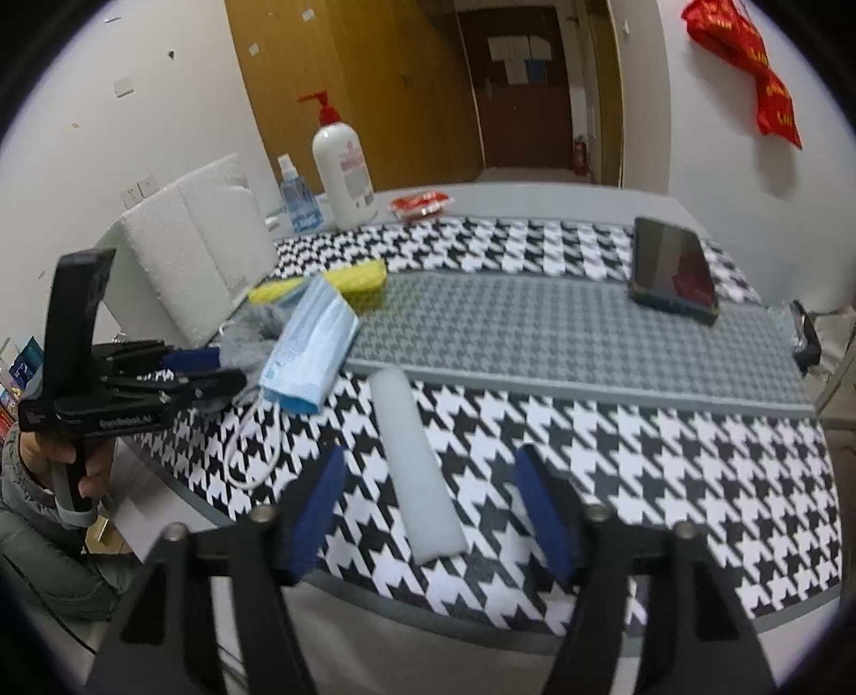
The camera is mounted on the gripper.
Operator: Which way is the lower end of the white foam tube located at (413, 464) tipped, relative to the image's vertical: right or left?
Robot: Right.
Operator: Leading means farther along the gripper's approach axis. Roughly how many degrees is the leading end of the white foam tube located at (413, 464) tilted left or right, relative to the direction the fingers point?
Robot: Left by 19°.
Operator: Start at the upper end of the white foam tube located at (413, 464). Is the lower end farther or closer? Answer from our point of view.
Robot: Closer.
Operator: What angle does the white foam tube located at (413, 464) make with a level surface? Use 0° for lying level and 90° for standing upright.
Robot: 2°.
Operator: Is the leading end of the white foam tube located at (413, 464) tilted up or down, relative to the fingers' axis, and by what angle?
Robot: Up by 30°.
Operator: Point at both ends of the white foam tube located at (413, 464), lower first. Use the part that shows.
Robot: (444, 558) and (385, 369)
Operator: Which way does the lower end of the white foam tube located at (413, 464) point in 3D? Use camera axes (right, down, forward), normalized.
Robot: [0.29, 0.64, -0.71]
